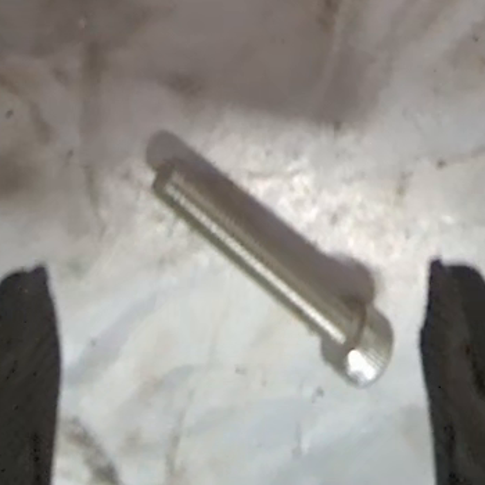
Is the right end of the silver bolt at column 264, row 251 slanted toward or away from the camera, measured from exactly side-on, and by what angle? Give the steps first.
Ends: right column 388, row 363; left column 149, row 147
Axis, left to right (right, down, forward): x=0.69, y=0.53, z=0.49
Result: 31 deg away from the camera

